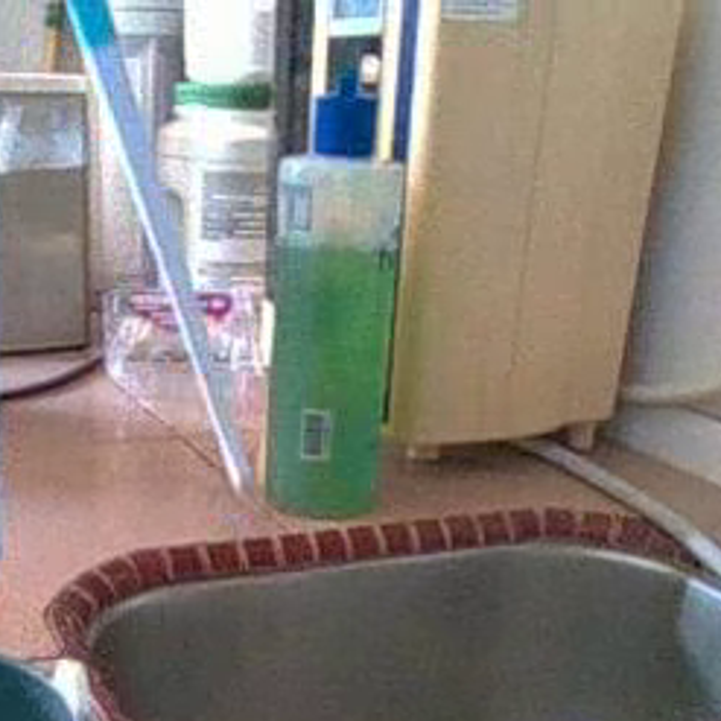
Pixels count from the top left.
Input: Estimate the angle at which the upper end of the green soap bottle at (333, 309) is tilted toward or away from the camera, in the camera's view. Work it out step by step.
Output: Ends: upper (347, 77); lower (320, 518)
Axis, lower to upper (right, down, forward): (0.06, -0.99, -0.11)
Result: 4 degrees toward the camera
